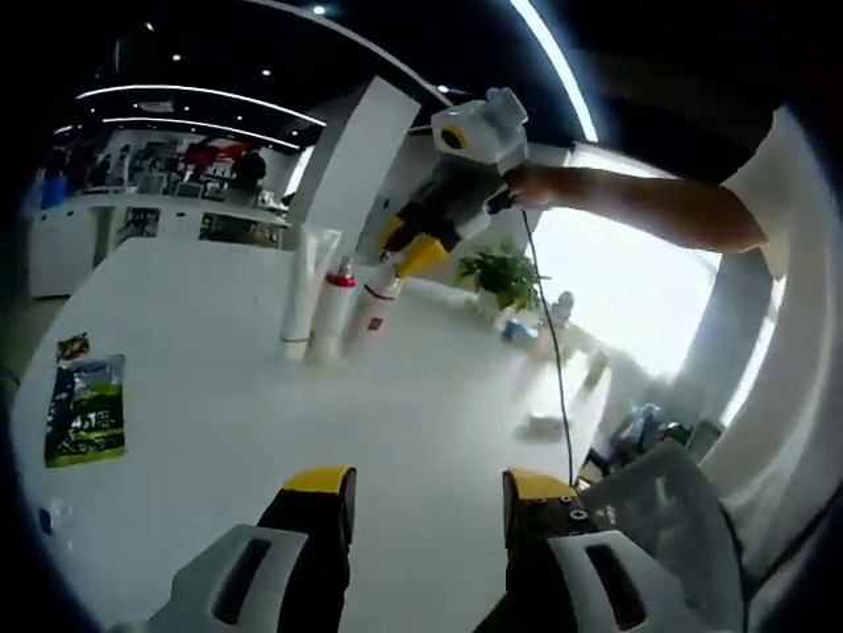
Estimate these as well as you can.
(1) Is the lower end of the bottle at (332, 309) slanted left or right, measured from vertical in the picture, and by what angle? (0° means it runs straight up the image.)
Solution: 15° left
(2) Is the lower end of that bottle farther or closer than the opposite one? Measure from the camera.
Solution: farther
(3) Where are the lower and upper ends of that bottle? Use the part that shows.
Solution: (319, 362) and (348, 256)
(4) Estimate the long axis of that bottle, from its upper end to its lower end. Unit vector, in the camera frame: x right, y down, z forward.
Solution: [-0.34, 0.92, 0.21]
